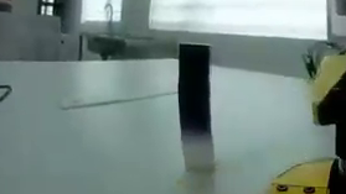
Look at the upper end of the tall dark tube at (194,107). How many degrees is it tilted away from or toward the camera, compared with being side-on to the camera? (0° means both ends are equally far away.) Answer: Toward the camera by 16 deg
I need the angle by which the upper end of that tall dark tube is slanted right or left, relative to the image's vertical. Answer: Left by 3 deg
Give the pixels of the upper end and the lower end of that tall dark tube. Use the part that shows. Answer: (194,44) and (200,170)
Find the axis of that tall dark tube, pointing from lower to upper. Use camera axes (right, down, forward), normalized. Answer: x=-0.02, y=-0.97, z=-0.23
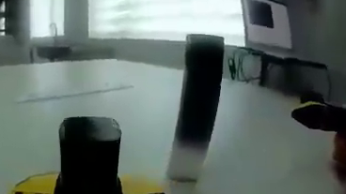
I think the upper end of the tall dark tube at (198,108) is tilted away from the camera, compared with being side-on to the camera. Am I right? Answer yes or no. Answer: No
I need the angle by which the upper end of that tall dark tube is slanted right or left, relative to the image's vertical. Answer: Right by 10 deg
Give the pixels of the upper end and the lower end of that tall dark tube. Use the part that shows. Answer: (206,35) and (180,180)
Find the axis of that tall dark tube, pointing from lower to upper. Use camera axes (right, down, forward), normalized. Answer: x=0.12, y=-0.96, z=-0.25
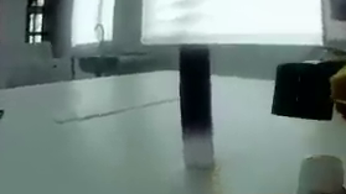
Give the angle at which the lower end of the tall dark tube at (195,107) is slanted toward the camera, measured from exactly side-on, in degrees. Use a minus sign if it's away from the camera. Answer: -14
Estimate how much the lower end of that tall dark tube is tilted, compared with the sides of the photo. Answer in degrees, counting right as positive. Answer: 3
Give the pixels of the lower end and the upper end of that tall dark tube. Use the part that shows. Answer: (200,169) and (195,46)
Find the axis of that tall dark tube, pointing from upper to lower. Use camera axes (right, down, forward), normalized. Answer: x=0.05, y=0.98, z=0.18
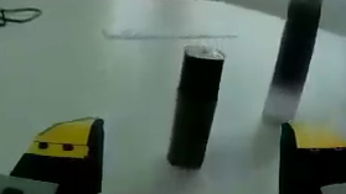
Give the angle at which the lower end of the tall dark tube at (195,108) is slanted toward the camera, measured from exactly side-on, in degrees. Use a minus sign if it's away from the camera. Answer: -32
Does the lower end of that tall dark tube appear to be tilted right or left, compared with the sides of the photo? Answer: Left
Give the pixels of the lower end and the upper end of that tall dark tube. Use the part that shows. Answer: (182,167) and (206,48)
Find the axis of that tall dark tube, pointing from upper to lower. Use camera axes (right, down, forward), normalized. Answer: x=-0.13, y=0.87, z=0.48
